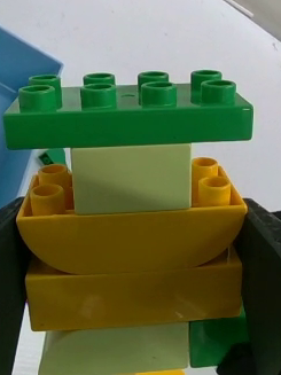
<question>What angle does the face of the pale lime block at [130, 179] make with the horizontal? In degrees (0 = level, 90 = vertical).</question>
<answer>53°.</answer>
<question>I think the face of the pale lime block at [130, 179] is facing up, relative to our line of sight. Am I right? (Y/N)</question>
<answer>N</answer>
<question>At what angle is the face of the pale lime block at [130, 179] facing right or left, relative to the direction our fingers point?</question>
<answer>5° right.</answer>
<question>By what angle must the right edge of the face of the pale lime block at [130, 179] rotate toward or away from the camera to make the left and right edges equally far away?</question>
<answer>Turn it 2° toward the camera.</answer>
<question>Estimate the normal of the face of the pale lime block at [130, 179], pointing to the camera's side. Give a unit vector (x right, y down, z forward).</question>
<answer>(0.05, 0.39, -0.92)</answer>
